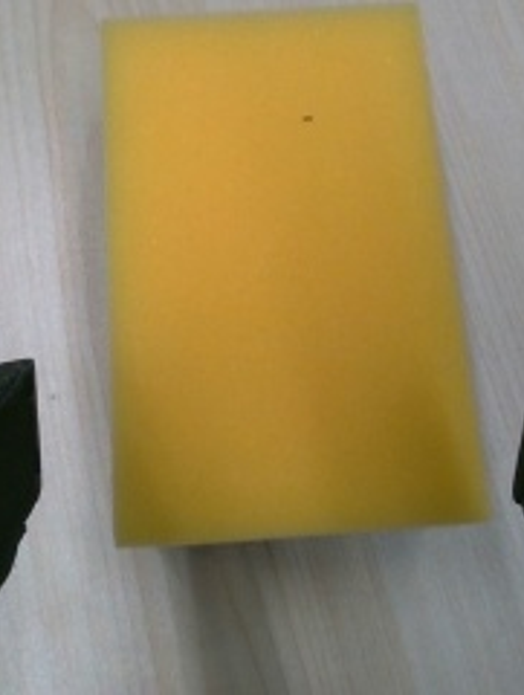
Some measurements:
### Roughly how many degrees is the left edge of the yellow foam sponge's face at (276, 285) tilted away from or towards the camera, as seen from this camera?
5 deg towards the camera.

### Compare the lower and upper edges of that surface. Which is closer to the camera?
The lower edge.

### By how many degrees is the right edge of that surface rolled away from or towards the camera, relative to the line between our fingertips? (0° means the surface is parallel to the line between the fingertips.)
1 deg towards the camera.

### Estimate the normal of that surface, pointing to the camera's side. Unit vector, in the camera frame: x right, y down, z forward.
x=0.06, y=-0.18, z=-0.98

